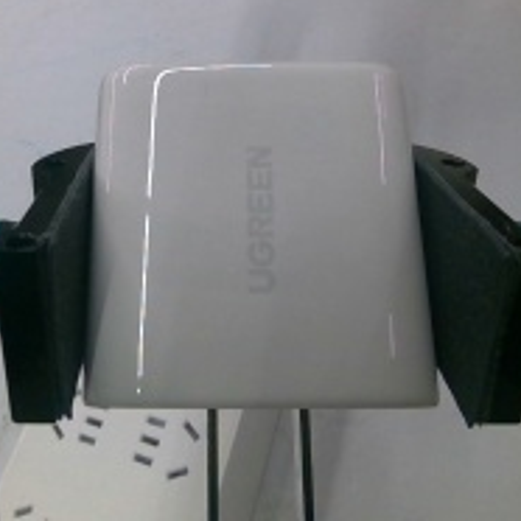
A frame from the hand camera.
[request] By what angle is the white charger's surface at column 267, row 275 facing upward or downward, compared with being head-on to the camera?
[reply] 2° upward
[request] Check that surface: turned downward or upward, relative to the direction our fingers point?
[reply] Upward
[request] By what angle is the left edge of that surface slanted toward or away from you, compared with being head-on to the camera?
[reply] 5° toward me
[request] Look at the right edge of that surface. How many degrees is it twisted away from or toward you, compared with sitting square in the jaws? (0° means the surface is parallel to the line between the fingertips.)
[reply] 2° toward me
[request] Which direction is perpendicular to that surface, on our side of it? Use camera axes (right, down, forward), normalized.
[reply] x=0.08, y=-0.06, z=-0.99
